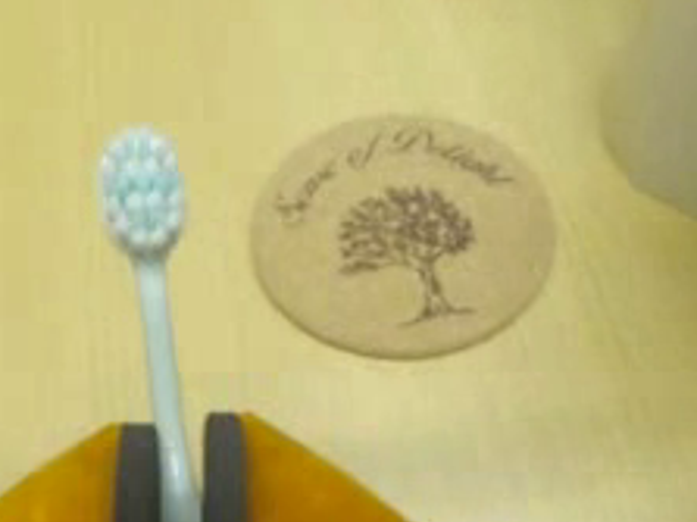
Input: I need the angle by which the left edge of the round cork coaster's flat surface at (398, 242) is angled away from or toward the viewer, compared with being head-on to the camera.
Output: toward by 3 degrees
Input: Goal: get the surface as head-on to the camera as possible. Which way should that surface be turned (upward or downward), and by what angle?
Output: turn it down by 29 degrees
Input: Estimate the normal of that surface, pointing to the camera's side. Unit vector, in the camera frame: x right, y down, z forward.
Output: (0.01, -0.47, -0.88)
